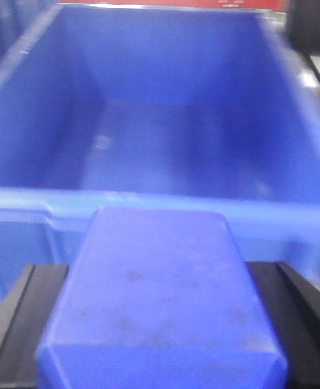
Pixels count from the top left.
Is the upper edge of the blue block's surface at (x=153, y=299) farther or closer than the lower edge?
Farther

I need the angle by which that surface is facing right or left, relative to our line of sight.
Right by 2 deg

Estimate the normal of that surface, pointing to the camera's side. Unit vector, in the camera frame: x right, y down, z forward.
x=0.03, y=-0.90, z=-0.43

